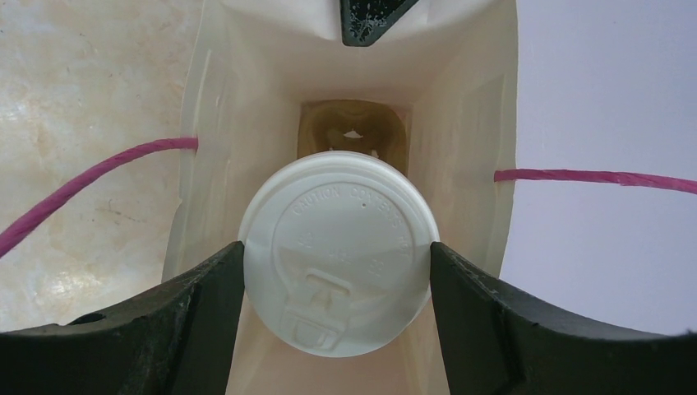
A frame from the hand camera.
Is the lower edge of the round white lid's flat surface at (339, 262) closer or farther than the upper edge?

farther

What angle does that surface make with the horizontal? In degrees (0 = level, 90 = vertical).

43°

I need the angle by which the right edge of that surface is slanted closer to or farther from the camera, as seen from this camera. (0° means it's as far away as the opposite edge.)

closer by 2°

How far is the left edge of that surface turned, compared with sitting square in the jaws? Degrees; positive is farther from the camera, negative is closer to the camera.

1

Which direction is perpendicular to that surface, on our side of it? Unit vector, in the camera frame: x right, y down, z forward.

x=-0.02, y=0.08, z=-1.00

